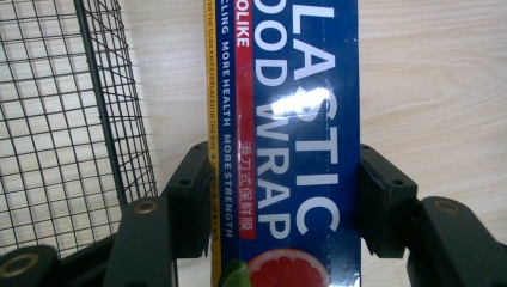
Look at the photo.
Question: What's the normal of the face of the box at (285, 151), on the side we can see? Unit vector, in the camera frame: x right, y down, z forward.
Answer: x=0.14, y=-0.04, z=-0.99

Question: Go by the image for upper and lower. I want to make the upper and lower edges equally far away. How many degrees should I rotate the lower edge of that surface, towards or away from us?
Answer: turn it away from us by 1 degree

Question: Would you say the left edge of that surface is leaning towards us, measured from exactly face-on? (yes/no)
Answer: yes

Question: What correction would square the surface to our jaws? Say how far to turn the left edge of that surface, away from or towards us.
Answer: turn it away from us by 8 degrees

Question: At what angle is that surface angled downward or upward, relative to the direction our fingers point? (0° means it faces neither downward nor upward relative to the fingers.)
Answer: upward by 20 degrees

